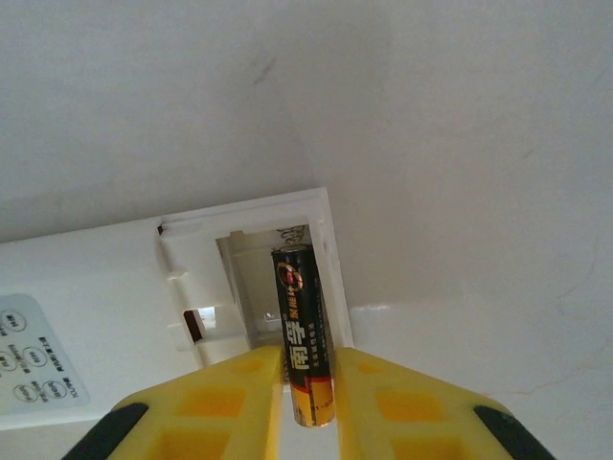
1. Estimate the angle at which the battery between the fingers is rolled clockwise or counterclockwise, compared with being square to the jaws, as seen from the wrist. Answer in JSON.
{"direction": "counterclockwise", "degrees": 7}
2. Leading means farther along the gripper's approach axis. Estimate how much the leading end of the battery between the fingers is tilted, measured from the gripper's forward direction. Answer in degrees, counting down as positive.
-73
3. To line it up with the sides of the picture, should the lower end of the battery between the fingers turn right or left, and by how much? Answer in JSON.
{"turn": "left", "degrees": 7}
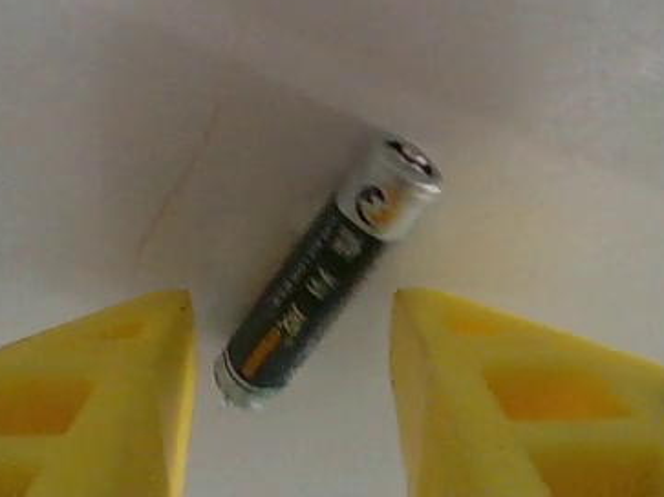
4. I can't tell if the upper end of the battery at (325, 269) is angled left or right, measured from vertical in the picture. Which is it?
Right
